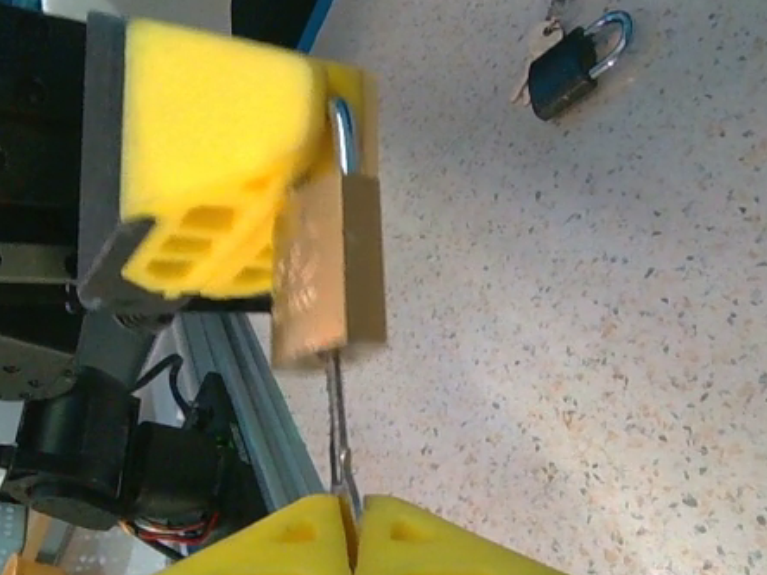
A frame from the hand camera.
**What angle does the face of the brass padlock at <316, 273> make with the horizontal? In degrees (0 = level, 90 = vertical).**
11 degrees

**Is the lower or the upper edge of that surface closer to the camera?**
The lower edge

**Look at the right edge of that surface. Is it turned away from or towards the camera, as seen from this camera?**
Towards the camera

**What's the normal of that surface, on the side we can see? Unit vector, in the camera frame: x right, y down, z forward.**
x=-0.81, y=-0.12, z=-0.58

